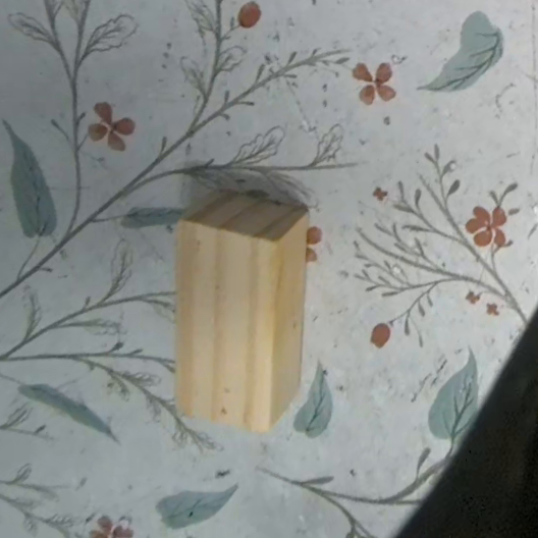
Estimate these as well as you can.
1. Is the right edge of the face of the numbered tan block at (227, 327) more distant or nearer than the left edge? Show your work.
Normal (right, down, forward): x=-0.52, y=0.54, z=-0.66
Result: nearer
